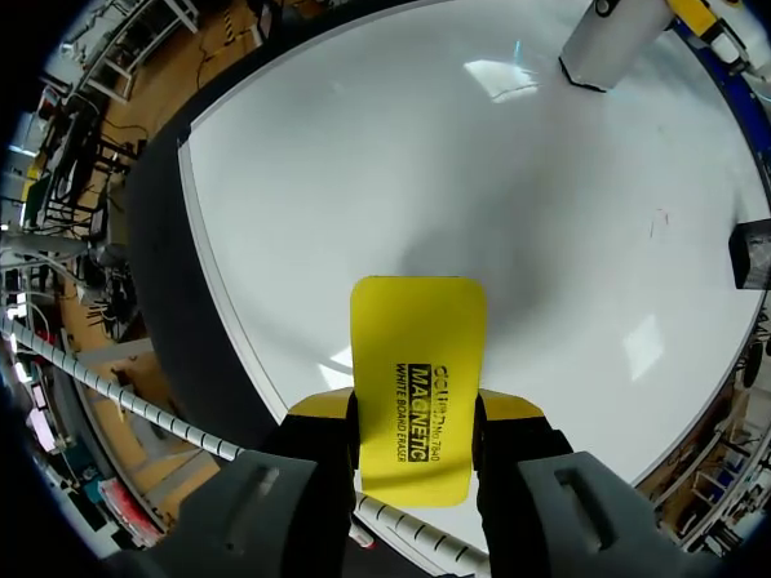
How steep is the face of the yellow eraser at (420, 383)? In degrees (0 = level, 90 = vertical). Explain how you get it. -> Normal (right, down, forward): [-0.09, -0.01, -1.00]
Up: [-0.13, 0.03, -0.99]
Result: 3 degrees
